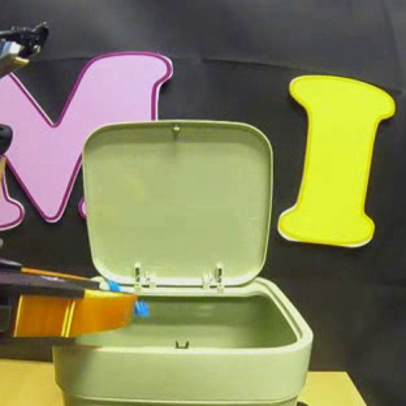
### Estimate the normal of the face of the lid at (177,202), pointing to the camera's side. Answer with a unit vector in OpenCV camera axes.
(0.06, 0.21, -0.97)

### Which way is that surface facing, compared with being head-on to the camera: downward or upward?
Downward

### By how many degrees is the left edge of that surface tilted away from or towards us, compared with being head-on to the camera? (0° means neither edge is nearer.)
0°

